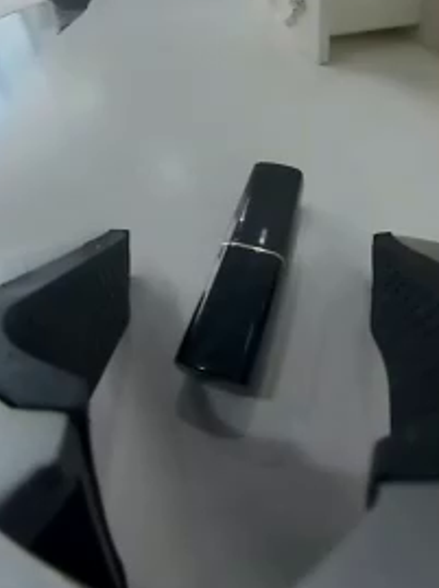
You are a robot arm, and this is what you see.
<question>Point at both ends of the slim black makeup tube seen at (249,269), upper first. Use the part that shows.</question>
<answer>(282,164) and (210,382)</answer>
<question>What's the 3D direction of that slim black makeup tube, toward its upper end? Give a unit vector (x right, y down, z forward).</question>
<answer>x=0.34, y=-0.91, z=0.25</answer>
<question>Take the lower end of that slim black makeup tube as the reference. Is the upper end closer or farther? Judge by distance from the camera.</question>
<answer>farther</answer>
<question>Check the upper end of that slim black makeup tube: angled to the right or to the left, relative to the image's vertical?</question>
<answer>right</answer>
